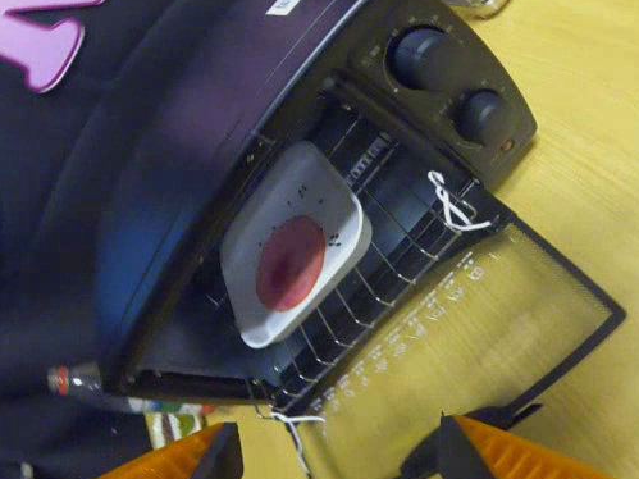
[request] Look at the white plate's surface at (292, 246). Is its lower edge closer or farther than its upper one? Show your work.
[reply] Normal (right, down, forward): x=-0.69, y=-0.32, z=-0.65
Result: Closer
